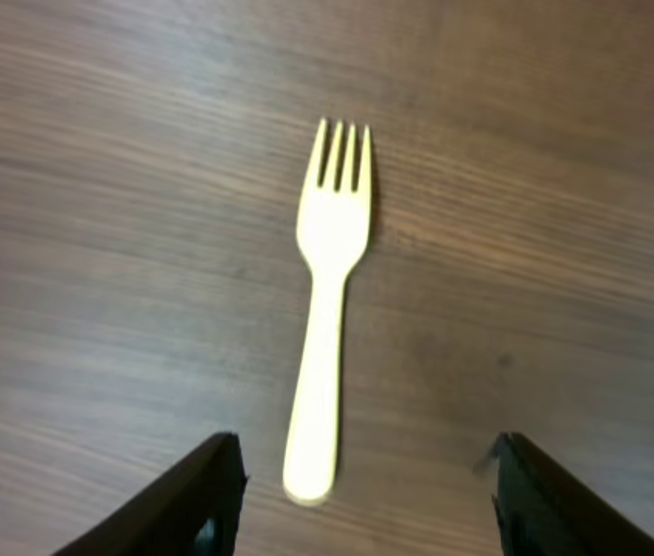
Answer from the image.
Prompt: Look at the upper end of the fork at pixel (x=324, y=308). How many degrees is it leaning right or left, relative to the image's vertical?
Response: 5° right

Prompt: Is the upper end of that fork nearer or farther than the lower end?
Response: nearer

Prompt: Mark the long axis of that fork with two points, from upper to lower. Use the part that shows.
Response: (x=341, y=121) and (x=308, y=504)

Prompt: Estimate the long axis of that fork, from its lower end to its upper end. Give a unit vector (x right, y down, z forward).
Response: (0.08, -0.94, -0.33)

